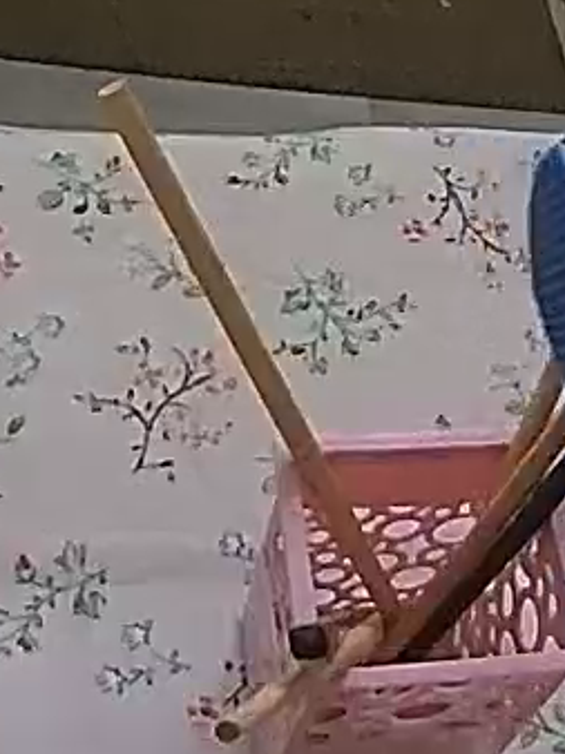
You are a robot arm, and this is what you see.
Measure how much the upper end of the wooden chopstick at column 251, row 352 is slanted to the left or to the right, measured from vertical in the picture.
28 degrees left

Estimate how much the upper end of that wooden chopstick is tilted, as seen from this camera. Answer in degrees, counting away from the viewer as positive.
-28

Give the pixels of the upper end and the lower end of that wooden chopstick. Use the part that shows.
column 112, row 81 and column 396, row 618

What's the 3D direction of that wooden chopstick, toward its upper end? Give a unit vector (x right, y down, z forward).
x=-0.40, y=-0.78, z=-0.48

